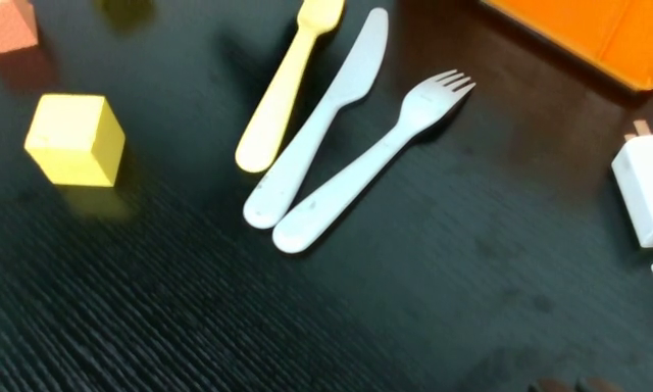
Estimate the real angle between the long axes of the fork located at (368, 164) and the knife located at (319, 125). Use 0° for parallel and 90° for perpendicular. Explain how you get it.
Ends: left (280, 249); right (464, 71)
Axis, right to left (right, down, forward): x=-0.67, y=0.64, z=-0.36
Other ends: upper (392, 15); lower (252, 226)
Other axis, lower to upper: x=0.47, y=-0.75, z=0.46
Result: 14°
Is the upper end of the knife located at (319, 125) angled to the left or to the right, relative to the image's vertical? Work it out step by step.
Ends: upper (392, 15); lower (252, 226)
Result: right
